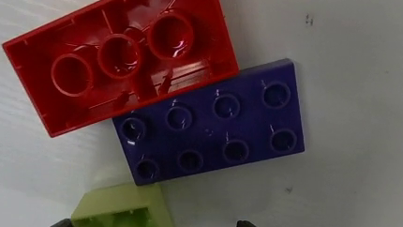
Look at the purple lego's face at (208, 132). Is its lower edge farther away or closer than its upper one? Farther away.
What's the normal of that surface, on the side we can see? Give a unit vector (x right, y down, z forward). [0.00, 0.33, -0.94]
